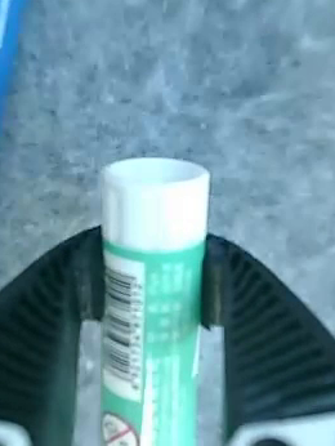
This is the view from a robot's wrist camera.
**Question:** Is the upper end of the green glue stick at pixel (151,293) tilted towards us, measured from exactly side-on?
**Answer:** yes

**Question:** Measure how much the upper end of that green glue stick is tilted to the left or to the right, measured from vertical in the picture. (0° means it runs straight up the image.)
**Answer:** 0 deg

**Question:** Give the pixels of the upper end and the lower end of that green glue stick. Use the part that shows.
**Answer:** (150,159) and (151,445)

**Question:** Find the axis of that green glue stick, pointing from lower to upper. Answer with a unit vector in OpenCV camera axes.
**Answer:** (0.00, -0.96, -0.29)

